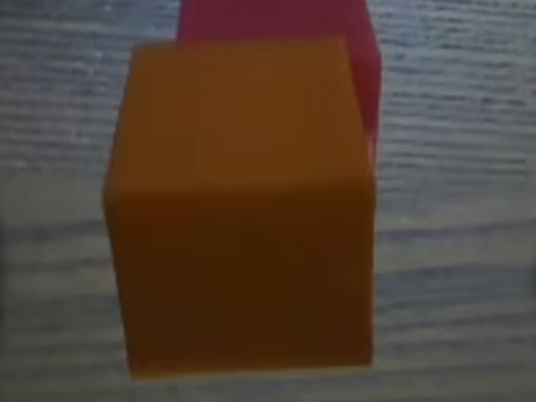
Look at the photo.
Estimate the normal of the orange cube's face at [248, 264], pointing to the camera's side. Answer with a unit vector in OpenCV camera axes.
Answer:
[0.05, 0.60, -0.80]
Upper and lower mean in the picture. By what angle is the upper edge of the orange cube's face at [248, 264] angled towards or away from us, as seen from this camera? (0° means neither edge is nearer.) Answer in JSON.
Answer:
{"direction": "towards", "degrees": 41}
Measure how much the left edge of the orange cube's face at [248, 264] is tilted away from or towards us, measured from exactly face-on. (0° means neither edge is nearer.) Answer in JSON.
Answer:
{"direction": "towards", "degrees": 2}
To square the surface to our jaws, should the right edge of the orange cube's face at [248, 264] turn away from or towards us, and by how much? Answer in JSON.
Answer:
{"turn": "towards", "degrees": 6}
